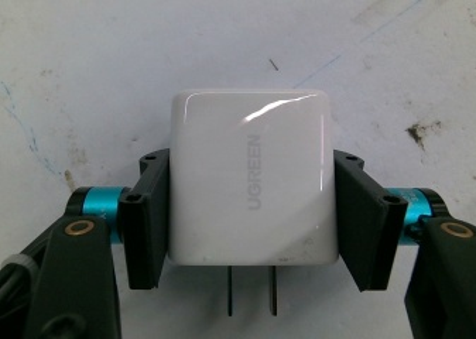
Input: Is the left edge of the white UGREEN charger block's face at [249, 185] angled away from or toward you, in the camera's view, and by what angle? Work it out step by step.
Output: Normal (right, down, forward): x=0.04, y=-0.08, z=-1.00
Result: 4° toward.
